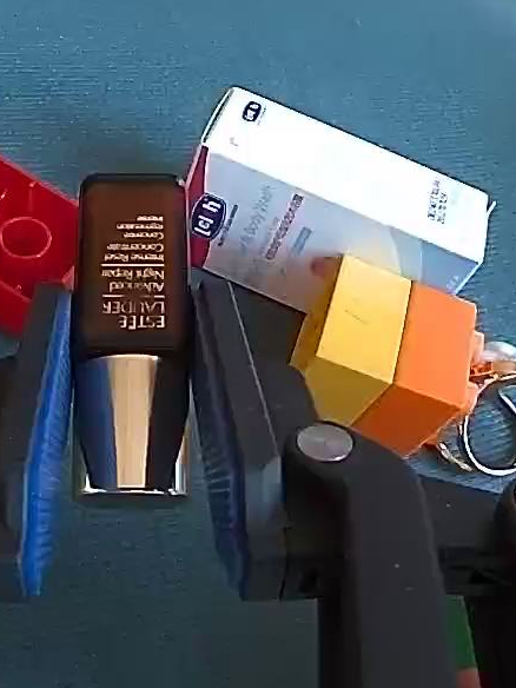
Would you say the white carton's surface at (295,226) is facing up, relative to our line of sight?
no
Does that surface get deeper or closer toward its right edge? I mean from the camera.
closer
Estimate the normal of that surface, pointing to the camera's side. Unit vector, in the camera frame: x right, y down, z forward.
[-0.27, 0.76, -0.59]
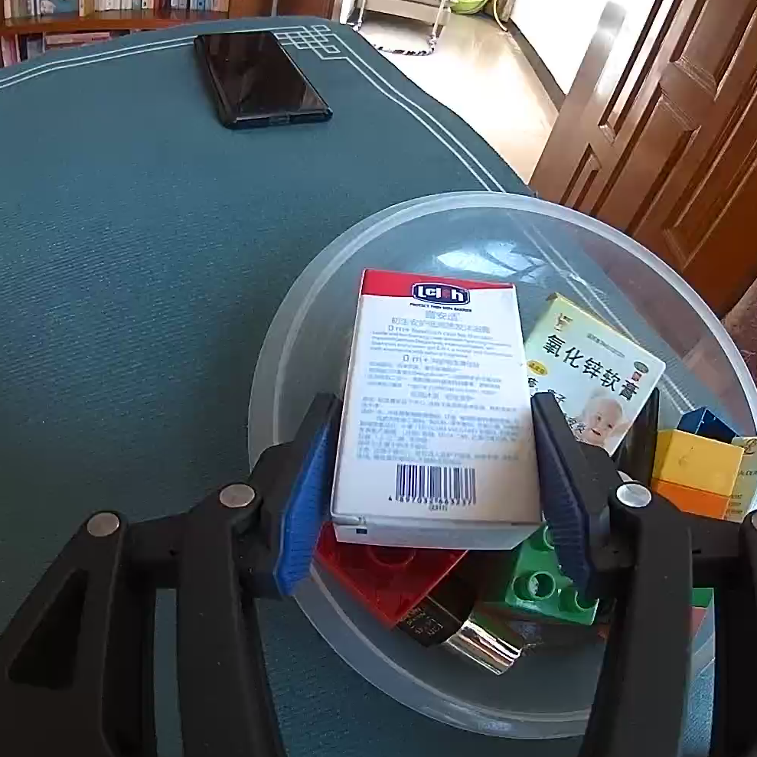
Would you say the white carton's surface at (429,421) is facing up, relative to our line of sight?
yes
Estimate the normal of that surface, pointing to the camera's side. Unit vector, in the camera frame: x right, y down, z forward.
[0.04, -0.46, -0.89]
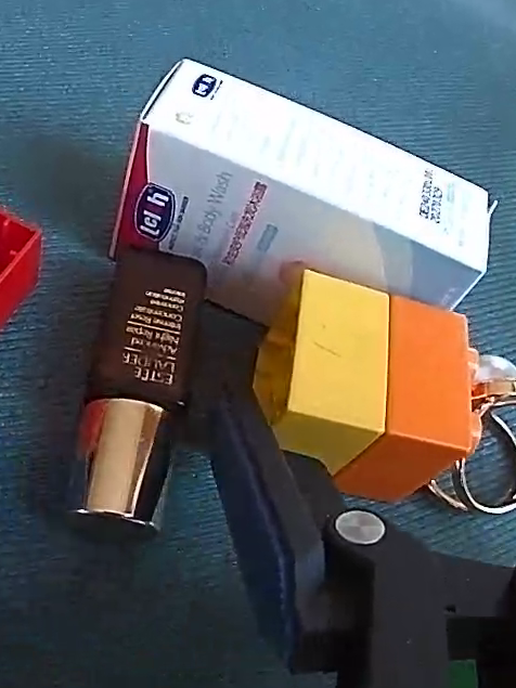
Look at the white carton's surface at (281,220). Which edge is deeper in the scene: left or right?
the left edge
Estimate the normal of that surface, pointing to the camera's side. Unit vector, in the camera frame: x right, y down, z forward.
[-0.24, 0.75, -0.62]
